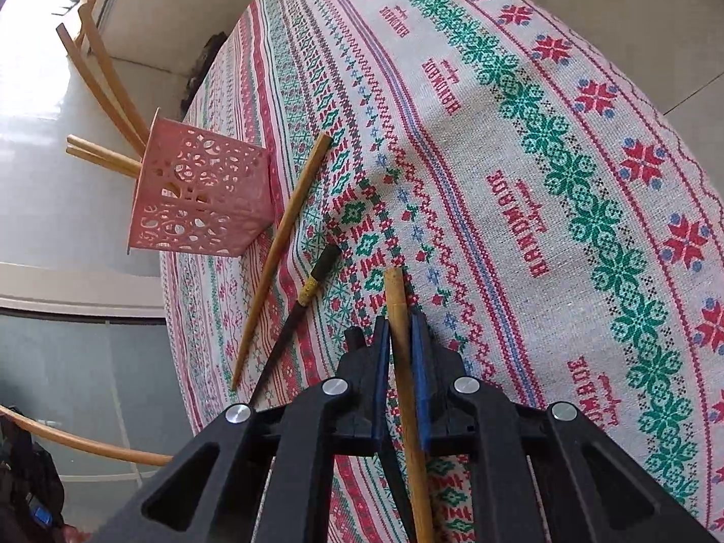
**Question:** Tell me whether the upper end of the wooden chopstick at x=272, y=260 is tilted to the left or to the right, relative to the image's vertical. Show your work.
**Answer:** Ends: upper x=327, y=134; lower x=232, y=390
Result: Right.

